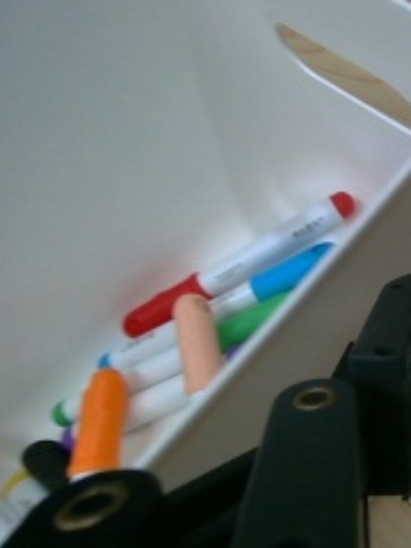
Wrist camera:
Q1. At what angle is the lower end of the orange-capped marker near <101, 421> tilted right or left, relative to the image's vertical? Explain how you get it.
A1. Ends: lower <91, 477>; upper <111, 368>
Result: 10 degrees left.

